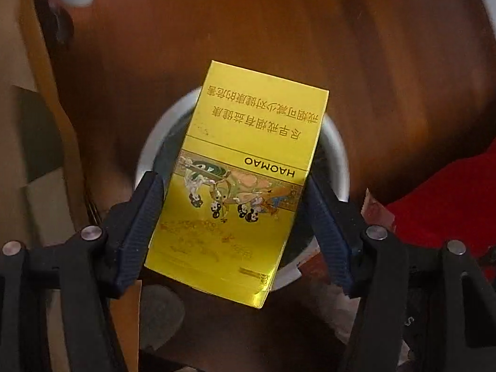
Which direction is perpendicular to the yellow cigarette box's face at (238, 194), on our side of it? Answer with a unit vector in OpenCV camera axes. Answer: x=-0.05, y=0.01, z=-1.00
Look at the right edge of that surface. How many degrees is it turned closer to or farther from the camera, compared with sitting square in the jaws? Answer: Closer by 7°.
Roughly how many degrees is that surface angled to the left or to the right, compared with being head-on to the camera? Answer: Left by 5°.
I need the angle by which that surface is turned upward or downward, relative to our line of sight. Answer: Down by 2°.
